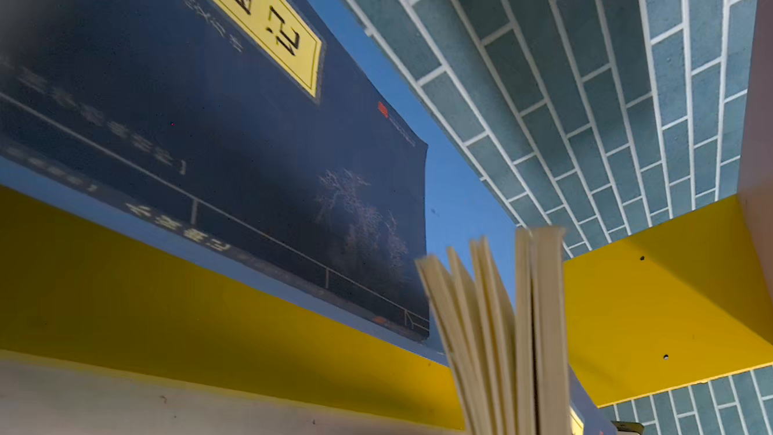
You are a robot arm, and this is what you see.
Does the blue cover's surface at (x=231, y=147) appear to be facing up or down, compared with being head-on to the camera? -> up
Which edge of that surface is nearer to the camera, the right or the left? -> left
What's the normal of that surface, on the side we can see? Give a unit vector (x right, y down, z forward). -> [0.74, -0.35, -0.58]
